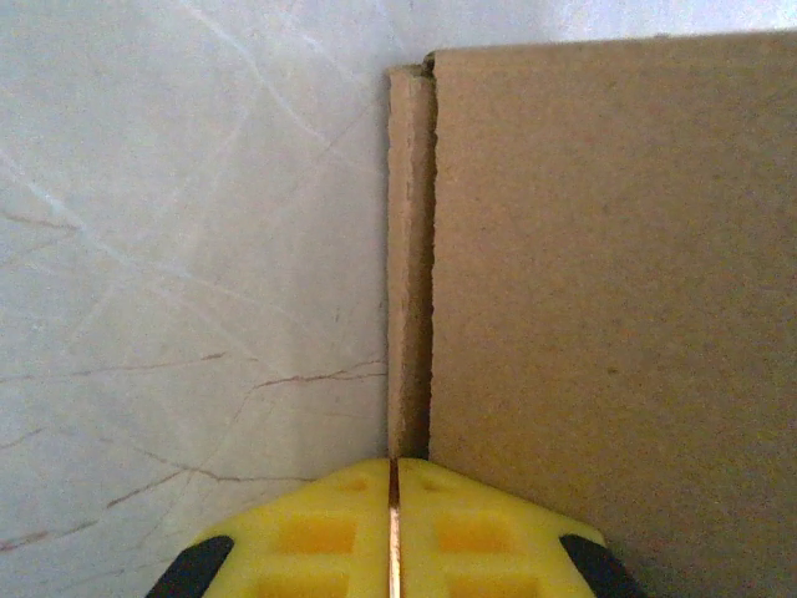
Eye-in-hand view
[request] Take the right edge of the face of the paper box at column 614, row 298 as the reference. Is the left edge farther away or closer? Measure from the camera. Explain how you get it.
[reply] Normal (right, down, forward): (-0.58, 0.26, -0.77)
Result: farther away
